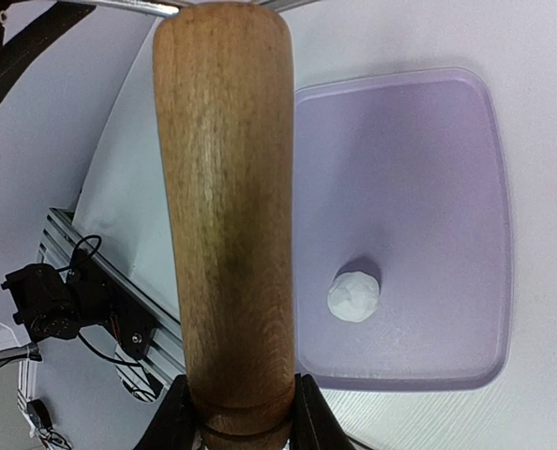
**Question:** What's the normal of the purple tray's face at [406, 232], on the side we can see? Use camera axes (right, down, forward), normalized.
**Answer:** x=-0.37, y=-0.05, z=-0.93

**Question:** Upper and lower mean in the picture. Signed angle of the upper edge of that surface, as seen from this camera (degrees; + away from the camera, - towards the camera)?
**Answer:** 1

